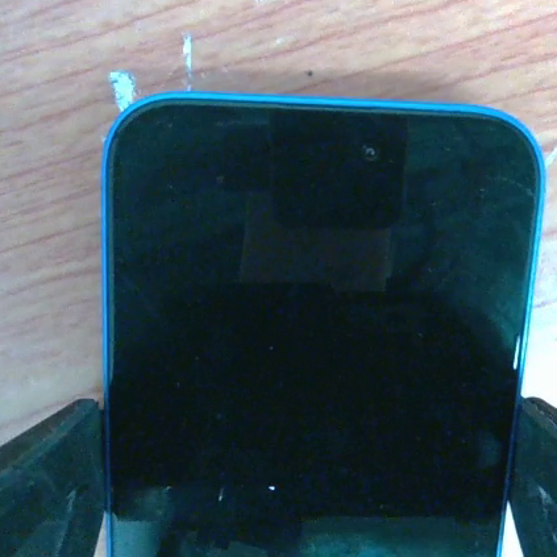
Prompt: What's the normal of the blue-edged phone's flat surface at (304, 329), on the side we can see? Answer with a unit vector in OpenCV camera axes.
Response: [-0.01, 0.20, -0.98]

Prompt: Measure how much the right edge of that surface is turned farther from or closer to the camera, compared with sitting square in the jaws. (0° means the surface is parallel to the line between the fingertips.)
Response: 2° farther

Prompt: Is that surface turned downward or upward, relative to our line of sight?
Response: down

